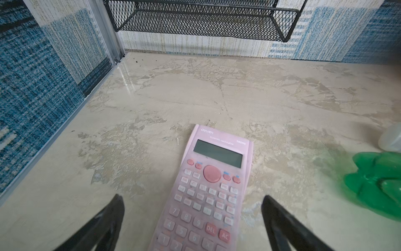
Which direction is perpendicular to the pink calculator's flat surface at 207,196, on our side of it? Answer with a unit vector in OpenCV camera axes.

x=0.05, y=-0.60, z=-0.80

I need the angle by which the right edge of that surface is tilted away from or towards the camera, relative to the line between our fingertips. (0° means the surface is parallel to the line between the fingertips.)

0 deg.

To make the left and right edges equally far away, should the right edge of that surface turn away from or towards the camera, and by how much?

Turn it 6 deg towards the camera.

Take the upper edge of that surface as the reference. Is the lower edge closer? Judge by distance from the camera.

Yes.

